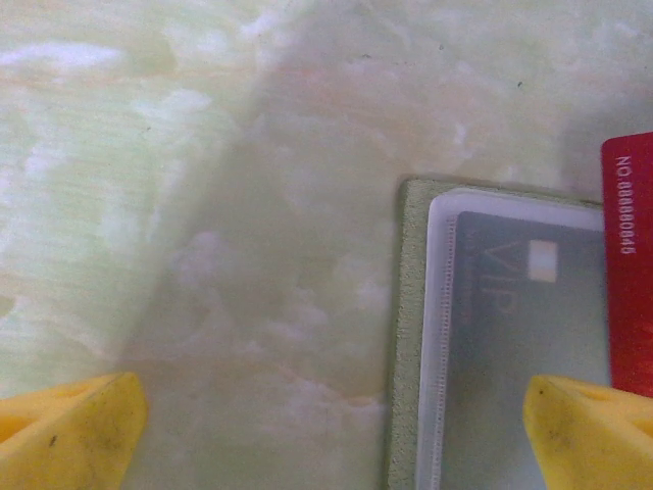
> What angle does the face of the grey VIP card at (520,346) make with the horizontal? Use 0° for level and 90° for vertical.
4°
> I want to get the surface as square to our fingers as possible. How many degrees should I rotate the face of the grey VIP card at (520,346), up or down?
Turn it down by 34°
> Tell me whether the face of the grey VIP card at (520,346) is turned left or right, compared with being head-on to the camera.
Right
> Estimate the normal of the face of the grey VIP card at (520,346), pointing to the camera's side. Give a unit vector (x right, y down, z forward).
(0.14, -0.08, -0.99)
